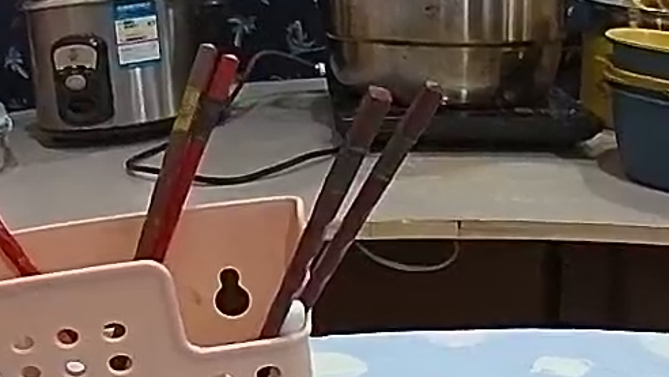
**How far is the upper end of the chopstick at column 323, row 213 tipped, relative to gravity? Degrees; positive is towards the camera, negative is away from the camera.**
22

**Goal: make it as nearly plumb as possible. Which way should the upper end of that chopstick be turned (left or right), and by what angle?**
Turn it left by 24 degrees

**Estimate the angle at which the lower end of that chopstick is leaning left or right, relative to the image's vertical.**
Left by 26 degrees

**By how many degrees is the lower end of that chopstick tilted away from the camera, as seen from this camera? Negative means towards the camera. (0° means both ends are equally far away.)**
38

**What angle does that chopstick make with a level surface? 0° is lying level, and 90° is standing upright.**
59 degrees

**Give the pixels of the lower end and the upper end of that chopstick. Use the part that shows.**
column 264, row 339 and column 384, row 89

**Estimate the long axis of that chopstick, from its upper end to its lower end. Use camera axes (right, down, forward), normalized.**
[-0.35, 0.74, 0.57]

